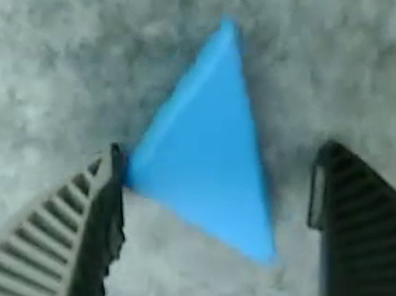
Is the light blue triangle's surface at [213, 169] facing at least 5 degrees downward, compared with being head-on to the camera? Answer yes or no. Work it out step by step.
Normal (right, down, forward): (-0.09, 0.42, -0.90)
Result: yes
